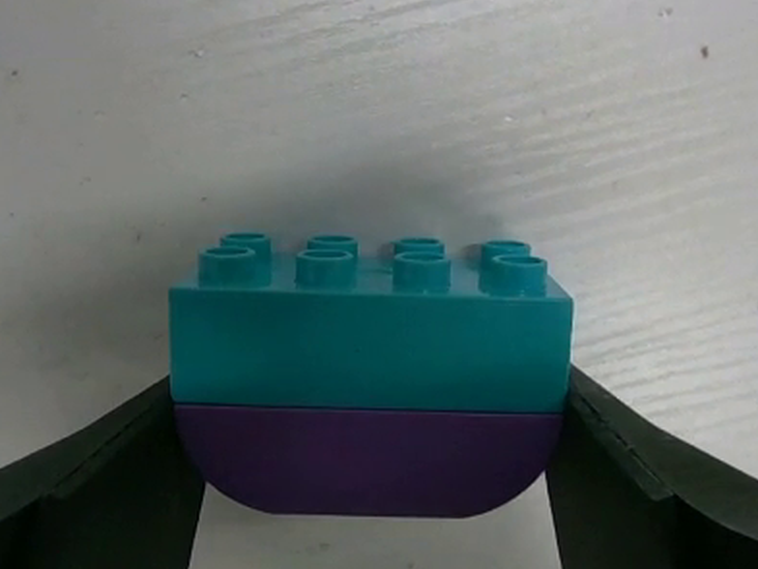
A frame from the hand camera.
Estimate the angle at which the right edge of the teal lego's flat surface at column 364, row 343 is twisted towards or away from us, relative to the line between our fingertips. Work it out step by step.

Normal (right, down, forward): [0.00, 0.16, -0.99]
Line between the fingertips: [1.00, -0.01, -0.04]
Result: Away by 2°

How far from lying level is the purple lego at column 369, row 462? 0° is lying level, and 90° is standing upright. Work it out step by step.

Ends: right column 563, row 465; left column 173, row 459
Axis, left to right (right, down, forward): [1.00, 0.02, 0.00]
Up: [0.03, 0.23, -0.97]
Result: 2°

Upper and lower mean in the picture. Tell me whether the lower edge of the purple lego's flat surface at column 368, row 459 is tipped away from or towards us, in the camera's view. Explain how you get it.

Normal (right, down, forward): [-0.01, 0.28, -0.96]
Result: Away

